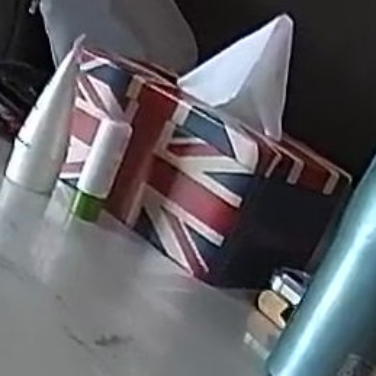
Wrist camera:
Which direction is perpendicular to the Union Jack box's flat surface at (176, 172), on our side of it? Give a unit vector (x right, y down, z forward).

x=-0.60, y=-0.08, z=-0.80

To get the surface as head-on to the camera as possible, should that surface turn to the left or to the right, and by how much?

turn it right by 38 deg

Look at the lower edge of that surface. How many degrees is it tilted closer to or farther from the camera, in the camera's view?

closer by 6 deg

